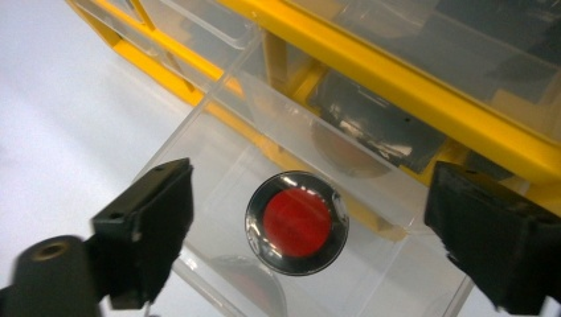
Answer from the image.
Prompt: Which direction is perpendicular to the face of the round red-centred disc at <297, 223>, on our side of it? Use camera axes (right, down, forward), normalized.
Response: (-0.10, -0.25, -0.96)

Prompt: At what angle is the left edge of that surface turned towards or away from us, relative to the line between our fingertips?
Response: away from us by 6 deg

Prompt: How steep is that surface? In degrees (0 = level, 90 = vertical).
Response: 4 deg

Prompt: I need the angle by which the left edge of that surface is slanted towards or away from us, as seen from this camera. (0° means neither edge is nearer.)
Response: away from us by 2 deg

